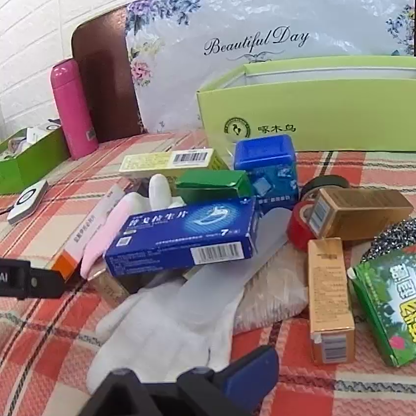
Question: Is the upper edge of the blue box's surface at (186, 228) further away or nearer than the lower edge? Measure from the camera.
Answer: Further away

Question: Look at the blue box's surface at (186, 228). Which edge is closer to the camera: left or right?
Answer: The right edge

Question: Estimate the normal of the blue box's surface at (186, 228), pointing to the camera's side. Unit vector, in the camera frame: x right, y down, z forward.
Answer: x=-0.24, y=-0.87, z=-0.43

